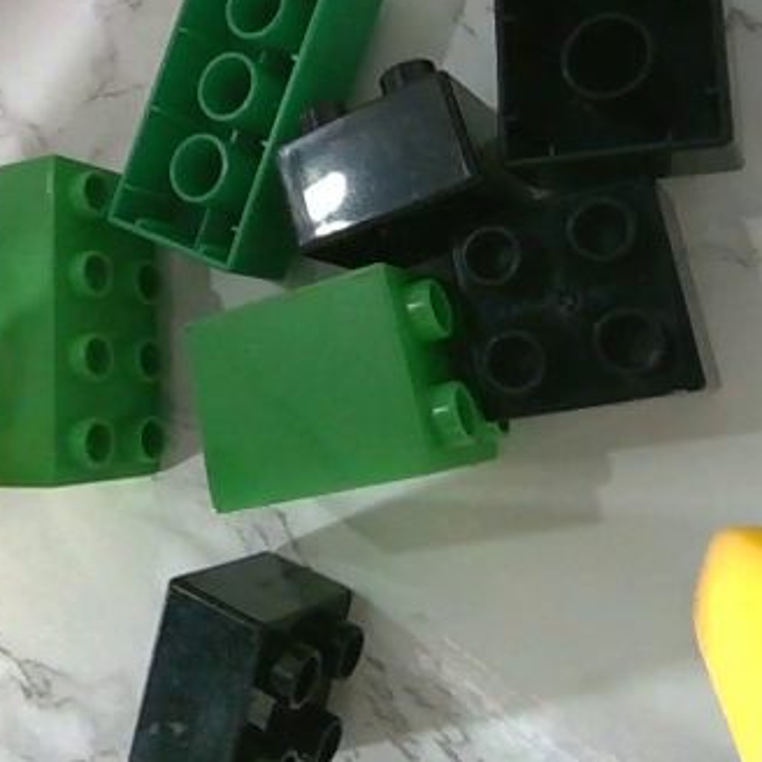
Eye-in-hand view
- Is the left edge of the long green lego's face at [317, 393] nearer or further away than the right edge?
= Further away.
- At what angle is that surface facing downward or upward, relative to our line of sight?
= 2 deg downward.
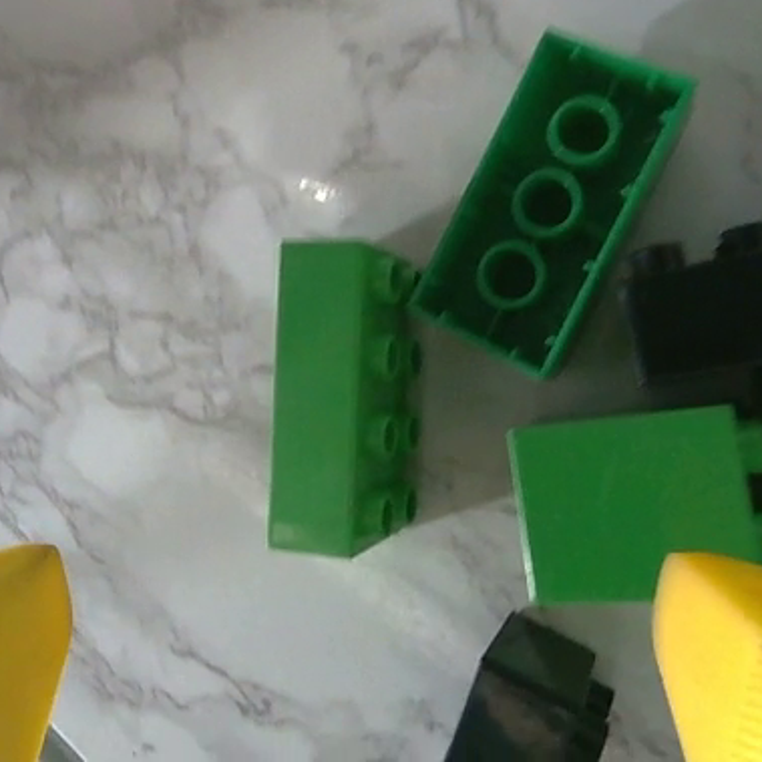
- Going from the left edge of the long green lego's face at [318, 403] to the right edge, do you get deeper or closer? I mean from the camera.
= Closer.
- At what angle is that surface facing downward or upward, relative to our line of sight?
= 2 deg downward.
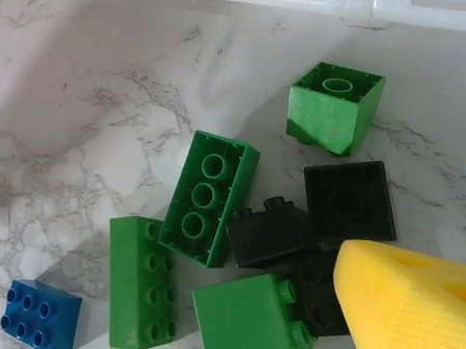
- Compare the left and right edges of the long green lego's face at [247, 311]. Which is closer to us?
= The right edge.
